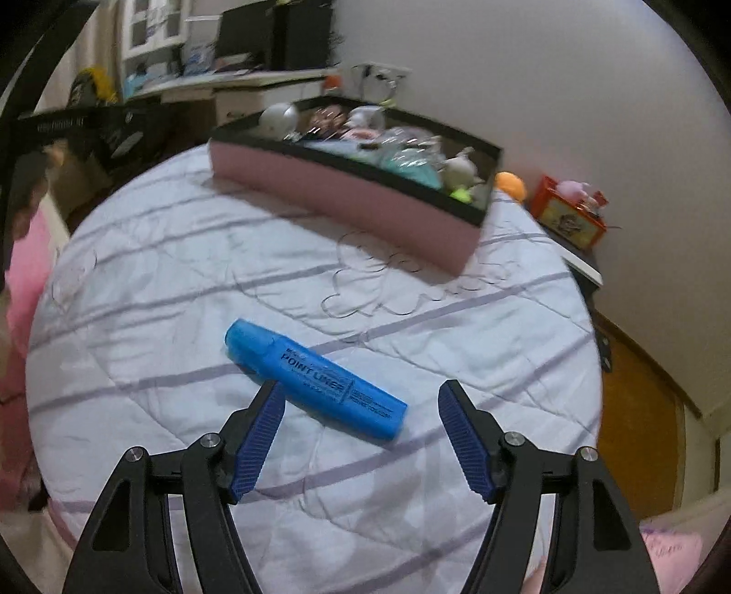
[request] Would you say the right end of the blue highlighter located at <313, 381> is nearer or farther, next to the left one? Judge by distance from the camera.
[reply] nearer
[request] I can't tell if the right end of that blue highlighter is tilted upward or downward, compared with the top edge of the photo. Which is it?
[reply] downward
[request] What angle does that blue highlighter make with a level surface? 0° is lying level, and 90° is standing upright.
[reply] 1°
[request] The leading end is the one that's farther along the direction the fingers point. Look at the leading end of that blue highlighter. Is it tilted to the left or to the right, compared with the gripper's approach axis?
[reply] to the left
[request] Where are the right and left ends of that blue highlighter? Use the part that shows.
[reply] <402, 427> and <228, 329>
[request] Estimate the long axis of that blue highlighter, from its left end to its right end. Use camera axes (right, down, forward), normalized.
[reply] (0.89, 0.43, -0.16)
